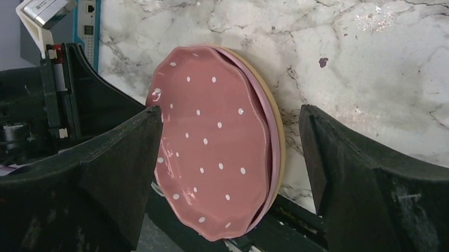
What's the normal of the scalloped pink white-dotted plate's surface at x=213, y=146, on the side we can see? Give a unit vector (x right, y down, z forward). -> [-0.73, 0.17, -0.67]
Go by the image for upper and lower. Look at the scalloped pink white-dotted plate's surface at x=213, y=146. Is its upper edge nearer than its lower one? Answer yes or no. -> Yes
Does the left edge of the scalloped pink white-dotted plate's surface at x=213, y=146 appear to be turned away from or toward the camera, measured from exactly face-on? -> Away
